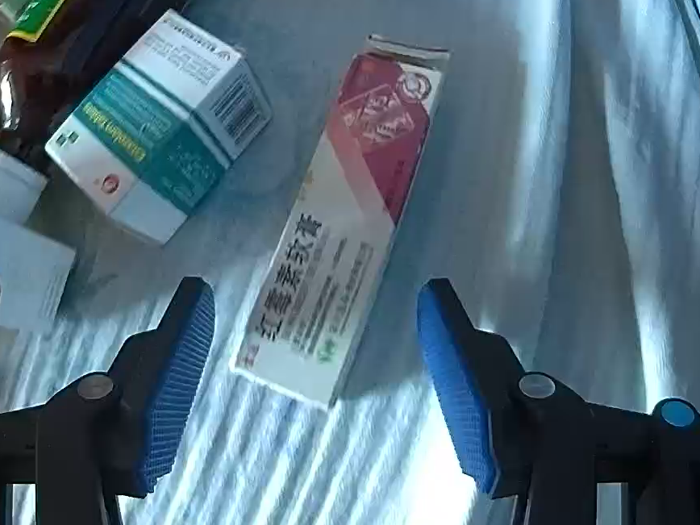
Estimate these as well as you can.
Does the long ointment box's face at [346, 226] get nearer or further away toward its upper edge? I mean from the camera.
further away

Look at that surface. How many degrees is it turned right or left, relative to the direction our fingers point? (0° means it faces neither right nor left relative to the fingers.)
12 degrees left

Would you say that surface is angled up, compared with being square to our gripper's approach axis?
yes

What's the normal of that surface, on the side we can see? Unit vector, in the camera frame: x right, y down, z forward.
(-0.10, -0.19, -0.98)

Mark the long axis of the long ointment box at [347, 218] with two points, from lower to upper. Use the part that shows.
[282, 395] and [408, 39]

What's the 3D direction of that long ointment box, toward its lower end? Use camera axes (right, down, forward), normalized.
(-0.33, 0.93, -0.14)

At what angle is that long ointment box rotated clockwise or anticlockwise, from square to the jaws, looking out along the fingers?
23 degrees clockwise

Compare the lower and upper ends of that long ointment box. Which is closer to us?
lower

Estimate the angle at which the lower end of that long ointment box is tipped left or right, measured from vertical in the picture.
20 degrees left

